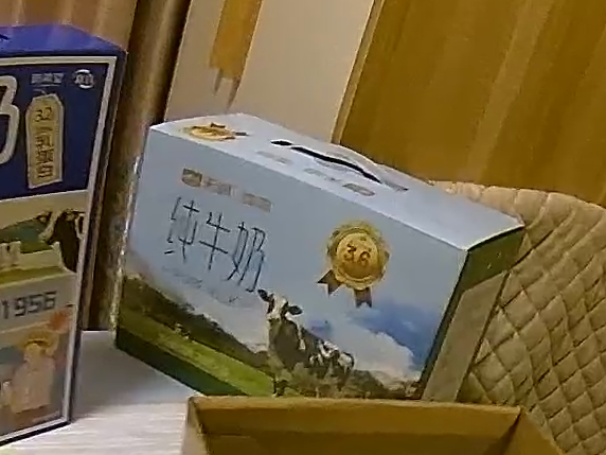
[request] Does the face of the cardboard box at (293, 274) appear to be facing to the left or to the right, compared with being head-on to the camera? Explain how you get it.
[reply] Normal (right, down, forward): x=-0.52, y=0.14, z=-0.84
Result: To the left
